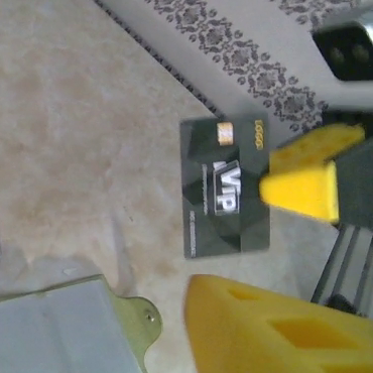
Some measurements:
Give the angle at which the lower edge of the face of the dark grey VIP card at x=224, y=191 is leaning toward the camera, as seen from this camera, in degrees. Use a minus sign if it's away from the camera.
-13
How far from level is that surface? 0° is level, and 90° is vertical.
49 degrees.
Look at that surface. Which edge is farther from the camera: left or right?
The right edge.
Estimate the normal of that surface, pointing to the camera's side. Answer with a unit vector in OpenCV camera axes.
(0.39, 0.20, -0.90)
